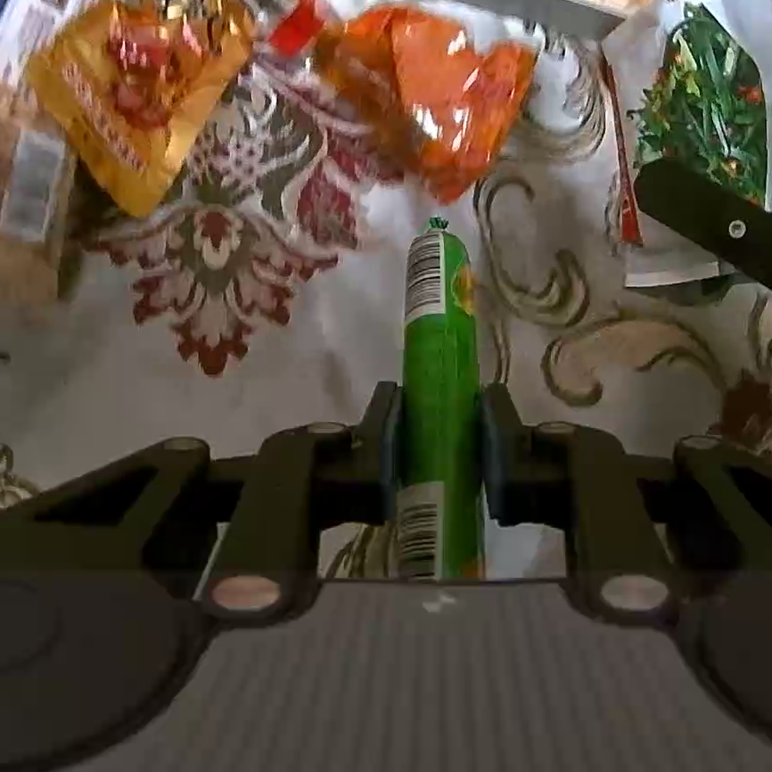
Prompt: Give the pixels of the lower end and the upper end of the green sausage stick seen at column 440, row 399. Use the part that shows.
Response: column 438, row 579 and column 443, row 217

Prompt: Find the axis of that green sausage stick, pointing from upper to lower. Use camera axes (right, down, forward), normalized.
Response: [-0.06, 0.88, -0.47]

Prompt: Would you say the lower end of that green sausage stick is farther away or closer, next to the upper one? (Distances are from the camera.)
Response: closer

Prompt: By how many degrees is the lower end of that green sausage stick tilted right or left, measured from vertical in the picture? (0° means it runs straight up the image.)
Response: 1 degree left

